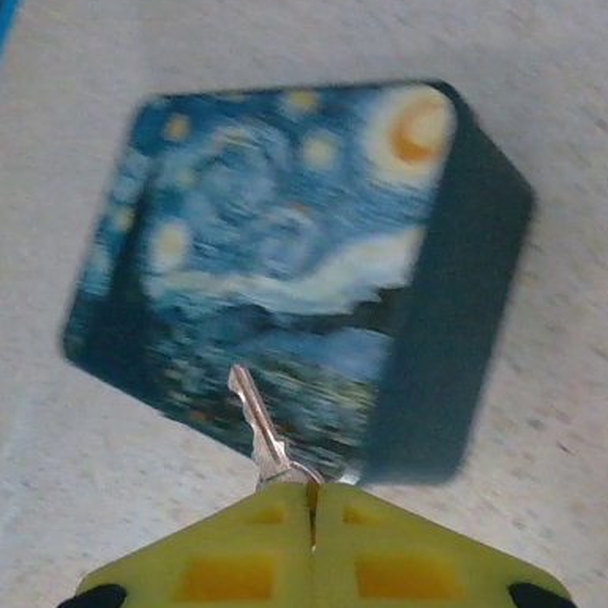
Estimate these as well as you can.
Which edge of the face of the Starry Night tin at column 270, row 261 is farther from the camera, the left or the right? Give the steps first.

Normal (right, down, forward): x=-0.61, y=-0.22, z=-0.76
Result: left

